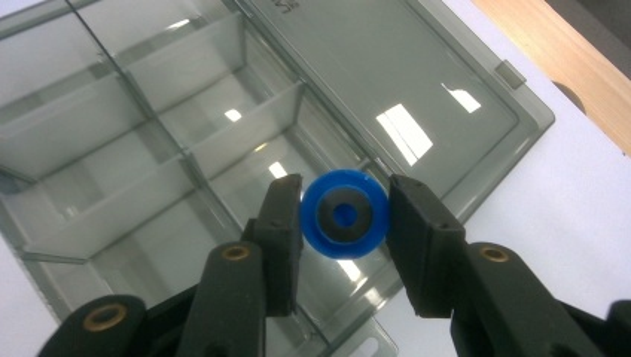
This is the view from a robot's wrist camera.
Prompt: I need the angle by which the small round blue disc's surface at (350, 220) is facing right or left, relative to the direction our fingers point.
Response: Right by 9 deg.

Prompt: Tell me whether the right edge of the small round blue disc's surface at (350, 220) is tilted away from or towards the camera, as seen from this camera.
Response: Away.

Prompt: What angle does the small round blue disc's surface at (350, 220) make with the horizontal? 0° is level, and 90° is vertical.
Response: 23 deg.

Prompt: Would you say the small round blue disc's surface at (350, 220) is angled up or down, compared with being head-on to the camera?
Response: Down.

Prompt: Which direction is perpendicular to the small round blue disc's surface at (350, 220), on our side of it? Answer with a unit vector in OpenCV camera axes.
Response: (0.16, 0.09, -0.98)

